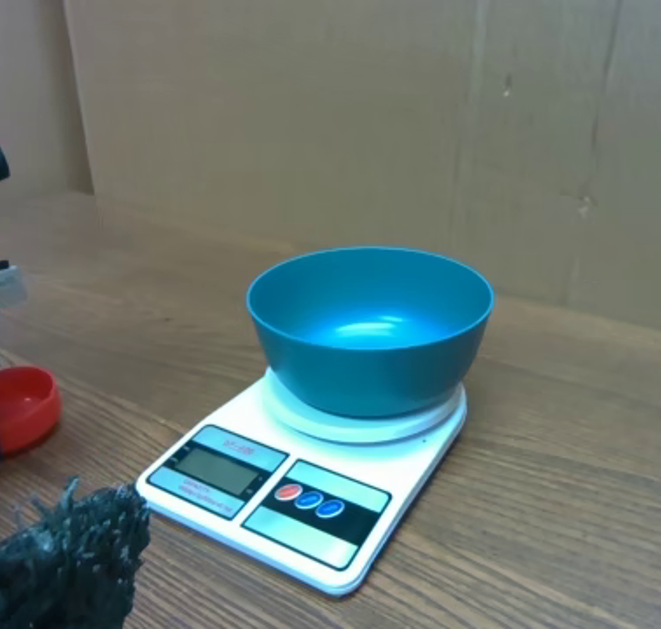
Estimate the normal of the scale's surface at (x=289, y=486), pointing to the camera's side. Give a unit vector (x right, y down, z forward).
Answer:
[-0.08, -0.85, -0.52]
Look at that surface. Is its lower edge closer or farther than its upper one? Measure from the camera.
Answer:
Closer
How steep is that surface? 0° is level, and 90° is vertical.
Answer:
7 degrees
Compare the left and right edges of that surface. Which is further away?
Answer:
Left
